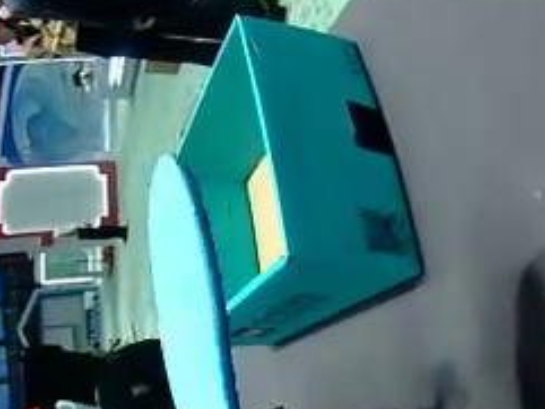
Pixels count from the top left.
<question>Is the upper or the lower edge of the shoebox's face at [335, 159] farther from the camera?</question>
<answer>upper</answer>
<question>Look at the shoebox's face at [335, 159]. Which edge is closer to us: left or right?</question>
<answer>left</answer>
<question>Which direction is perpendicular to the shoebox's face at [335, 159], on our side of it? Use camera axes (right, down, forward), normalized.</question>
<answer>[0.39, -0.46, -0.80]</answer>
